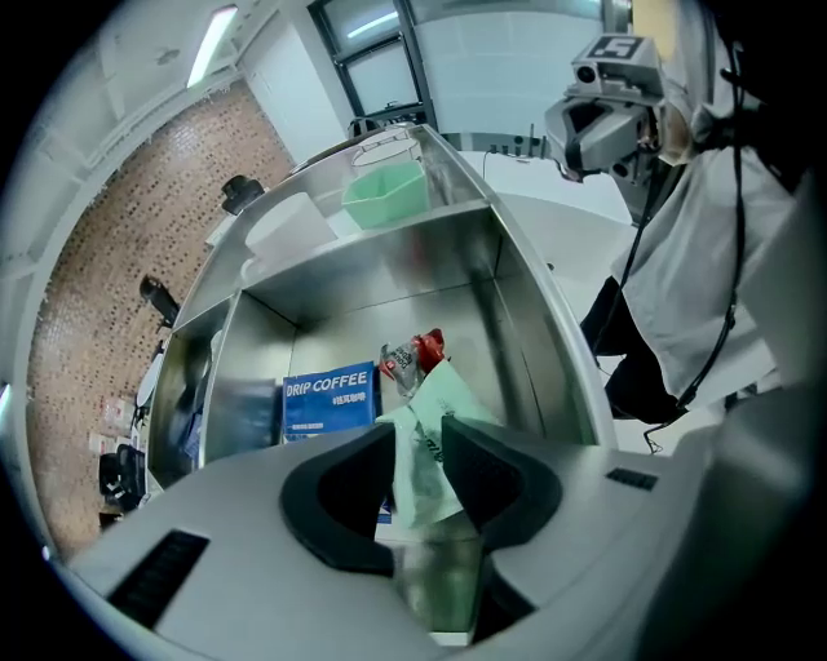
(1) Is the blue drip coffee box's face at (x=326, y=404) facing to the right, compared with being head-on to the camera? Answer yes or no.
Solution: no
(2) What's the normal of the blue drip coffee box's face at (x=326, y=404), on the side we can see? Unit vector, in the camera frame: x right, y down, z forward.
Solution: x=-0.27, y=-0.39, z=-0.88
